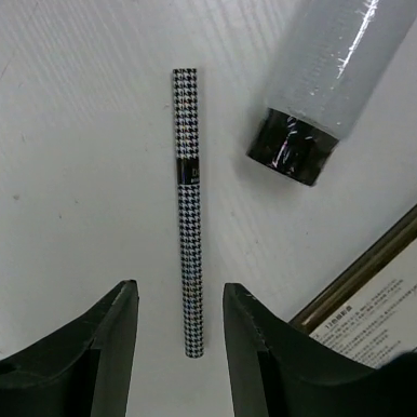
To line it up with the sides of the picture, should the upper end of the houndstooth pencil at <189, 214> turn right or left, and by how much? Turn it right by 2°
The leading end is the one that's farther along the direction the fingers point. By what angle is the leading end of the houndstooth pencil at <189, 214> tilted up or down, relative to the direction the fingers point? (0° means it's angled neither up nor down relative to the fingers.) Up by 60°
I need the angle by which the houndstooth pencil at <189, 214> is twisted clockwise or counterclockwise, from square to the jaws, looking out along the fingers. Counterclockwise by 2°
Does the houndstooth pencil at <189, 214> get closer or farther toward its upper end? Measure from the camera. Closer
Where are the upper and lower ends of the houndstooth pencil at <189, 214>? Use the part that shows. <183, 69> and <195, 357>
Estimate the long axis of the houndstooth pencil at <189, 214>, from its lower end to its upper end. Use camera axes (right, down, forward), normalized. x=-0.03, y=-0.96, z=-0.27
